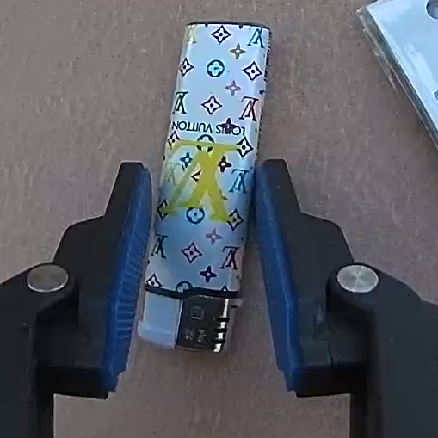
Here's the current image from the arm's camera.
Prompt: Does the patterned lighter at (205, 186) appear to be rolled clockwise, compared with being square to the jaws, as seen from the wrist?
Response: yes

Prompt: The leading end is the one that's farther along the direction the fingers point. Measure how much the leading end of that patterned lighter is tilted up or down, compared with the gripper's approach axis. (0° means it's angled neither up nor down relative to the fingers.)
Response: 57° up

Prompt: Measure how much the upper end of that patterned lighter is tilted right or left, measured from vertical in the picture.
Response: 7° right

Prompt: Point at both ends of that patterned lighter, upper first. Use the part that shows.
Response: (225, 21) and (184, 349)

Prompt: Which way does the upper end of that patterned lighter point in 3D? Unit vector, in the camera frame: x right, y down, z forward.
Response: x=0.12, y=-0.99, z=-0.01

